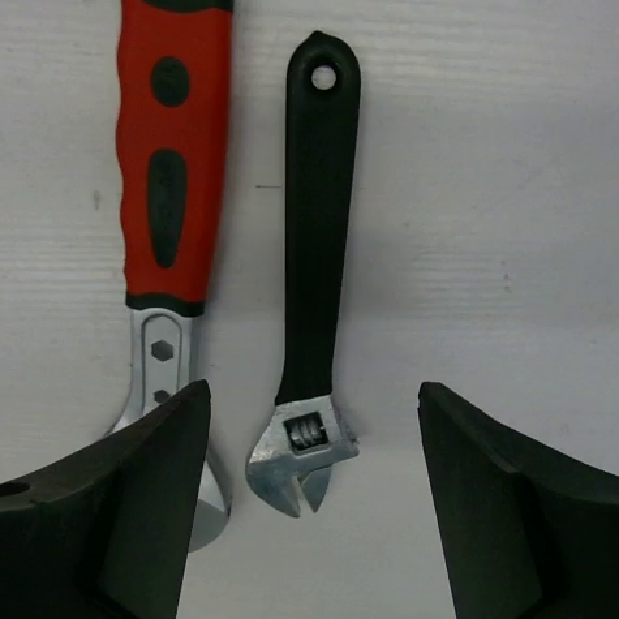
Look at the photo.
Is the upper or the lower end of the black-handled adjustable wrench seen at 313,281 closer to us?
The upper end.

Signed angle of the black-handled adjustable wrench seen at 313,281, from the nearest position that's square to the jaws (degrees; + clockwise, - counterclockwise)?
4

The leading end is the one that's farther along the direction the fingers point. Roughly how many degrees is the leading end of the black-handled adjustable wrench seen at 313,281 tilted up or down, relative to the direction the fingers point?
63 degrees up.

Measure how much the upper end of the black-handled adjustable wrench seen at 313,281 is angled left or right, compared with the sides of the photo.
3 degrees right.

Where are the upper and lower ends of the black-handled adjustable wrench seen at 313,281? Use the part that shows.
328,32 and 299,517

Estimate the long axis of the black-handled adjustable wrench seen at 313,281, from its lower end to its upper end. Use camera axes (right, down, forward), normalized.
[0.05, -0.94, -0.34]

